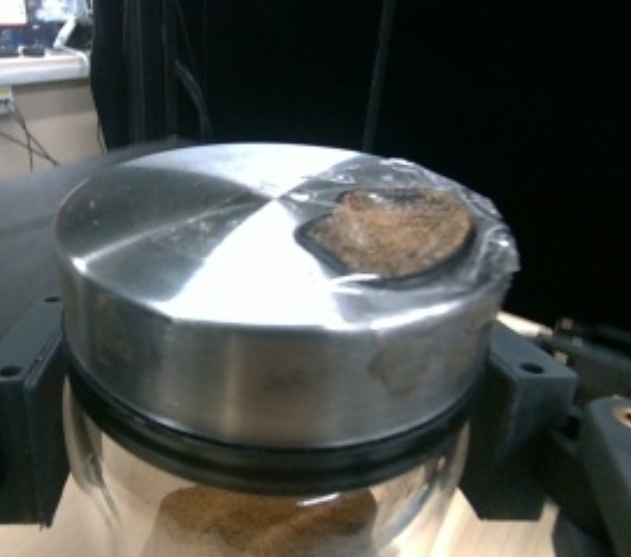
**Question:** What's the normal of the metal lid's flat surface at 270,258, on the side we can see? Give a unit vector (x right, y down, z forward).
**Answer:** x=0.09, y=-0.82, z=-0.57

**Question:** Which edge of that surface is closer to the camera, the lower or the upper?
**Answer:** Lower.

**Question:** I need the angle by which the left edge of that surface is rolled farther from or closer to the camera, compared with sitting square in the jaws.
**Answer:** Farther by 2 deg.

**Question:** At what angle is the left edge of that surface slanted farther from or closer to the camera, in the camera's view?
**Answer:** Closer by 4 deg.

